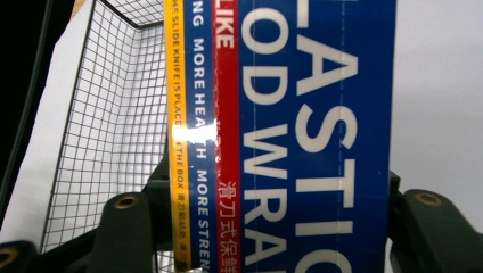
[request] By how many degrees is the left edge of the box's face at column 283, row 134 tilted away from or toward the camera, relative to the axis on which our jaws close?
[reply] 1 degree away
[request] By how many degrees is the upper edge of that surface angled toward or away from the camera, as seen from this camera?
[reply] 6 degrees toward
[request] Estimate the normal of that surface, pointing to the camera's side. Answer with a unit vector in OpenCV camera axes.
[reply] (-0.01, 0.11, -0.99)
